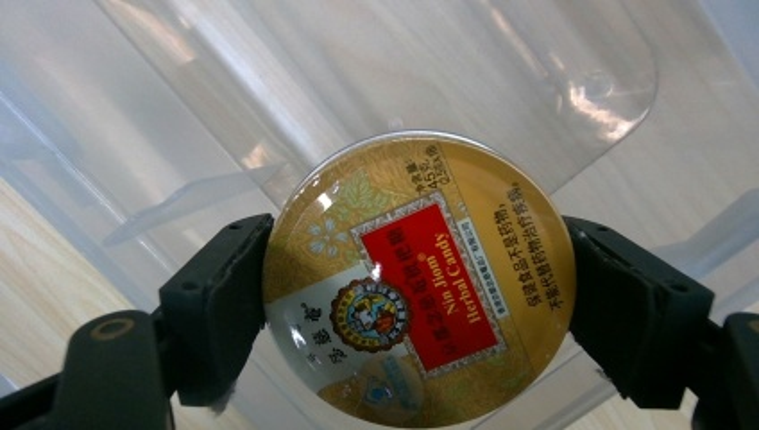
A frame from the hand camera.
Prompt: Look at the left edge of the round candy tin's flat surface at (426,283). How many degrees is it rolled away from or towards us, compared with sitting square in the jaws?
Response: 1 degree away from us

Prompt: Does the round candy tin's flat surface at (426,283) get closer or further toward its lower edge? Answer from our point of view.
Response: further

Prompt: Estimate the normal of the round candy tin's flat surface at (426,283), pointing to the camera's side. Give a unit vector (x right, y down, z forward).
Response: (-0.02, 0.21, -0.98)

